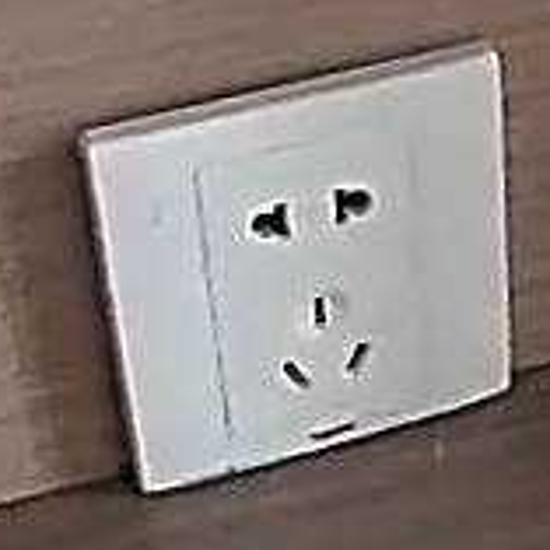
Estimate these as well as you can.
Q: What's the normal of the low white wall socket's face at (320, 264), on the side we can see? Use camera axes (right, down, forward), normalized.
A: x=0.31, y=0.50, z=-0.81
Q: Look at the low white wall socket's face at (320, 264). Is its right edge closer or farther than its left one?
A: farther
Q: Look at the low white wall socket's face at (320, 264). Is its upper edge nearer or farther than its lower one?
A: nearer
